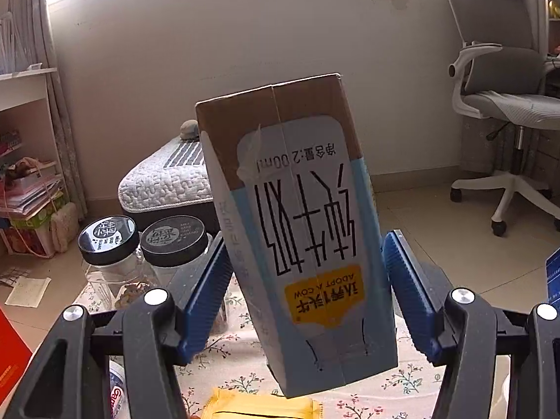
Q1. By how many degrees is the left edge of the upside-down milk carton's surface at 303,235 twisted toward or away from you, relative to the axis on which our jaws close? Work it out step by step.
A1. Normal (right, down, forward): x=0.07, y=0.14, z=-0.99
Line between the fingertips: x=1.00, y=0.01, z=-0.08
Result: 9° toward

